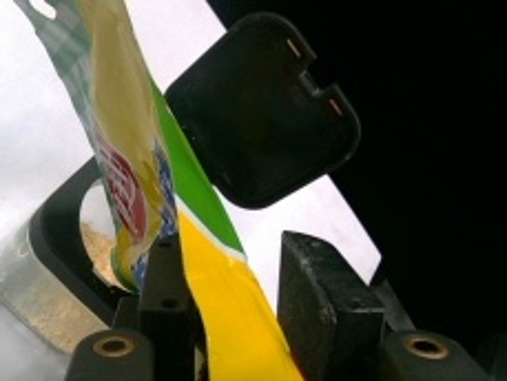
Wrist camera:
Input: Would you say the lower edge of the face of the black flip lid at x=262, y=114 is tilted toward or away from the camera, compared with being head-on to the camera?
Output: away from the camera
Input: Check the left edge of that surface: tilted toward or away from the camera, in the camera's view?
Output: away from the camera
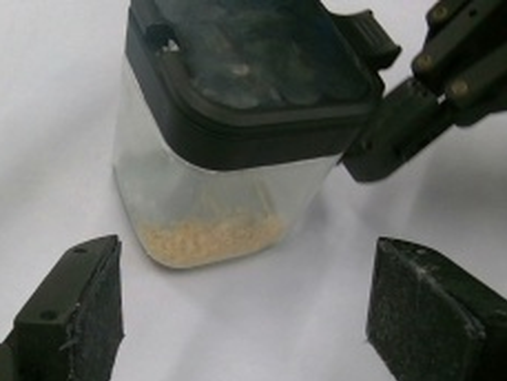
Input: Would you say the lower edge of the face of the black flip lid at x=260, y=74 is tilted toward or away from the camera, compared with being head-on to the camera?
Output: toward the camera
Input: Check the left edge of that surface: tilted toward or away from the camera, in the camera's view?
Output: toward the camera
